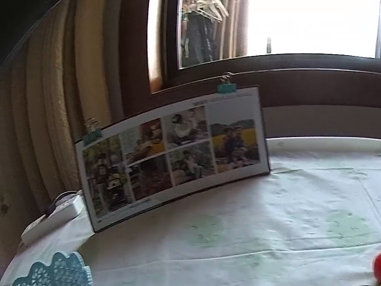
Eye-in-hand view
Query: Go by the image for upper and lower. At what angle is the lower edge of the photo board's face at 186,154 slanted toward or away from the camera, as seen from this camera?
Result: 3 deg toward.
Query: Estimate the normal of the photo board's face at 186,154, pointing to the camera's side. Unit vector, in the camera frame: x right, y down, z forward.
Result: (-0.02, -0.10, -0.99)
